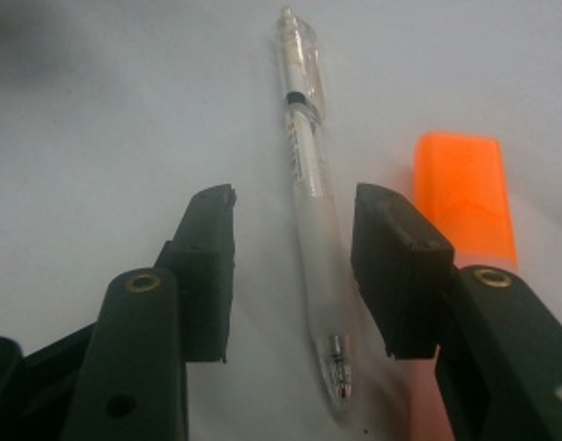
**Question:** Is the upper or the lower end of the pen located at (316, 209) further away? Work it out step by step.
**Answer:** Ends: upper (291, 6); lower (339, 409)
Axis, lower to upper (right, down, forward): (-0.06, -0.86, 0.50)
Result: upper

